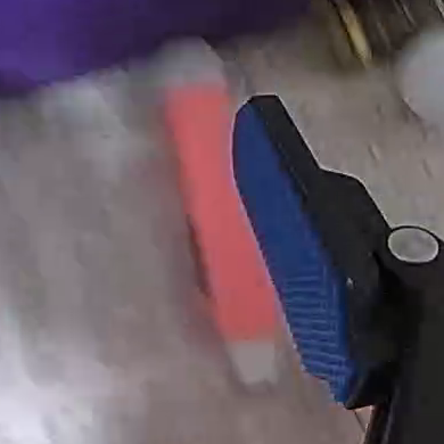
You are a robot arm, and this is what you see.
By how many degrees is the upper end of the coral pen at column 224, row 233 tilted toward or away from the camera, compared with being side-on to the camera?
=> 5° away
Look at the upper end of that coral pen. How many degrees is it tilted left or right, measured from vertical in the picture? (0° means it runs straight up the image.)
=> 15° left
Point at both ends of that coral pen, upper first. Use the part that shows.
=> column 182, row 82 and column 262, row 384
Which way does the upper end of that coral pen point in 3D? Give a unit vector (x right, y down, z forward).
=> (-0.26, -0.96, 0.10)
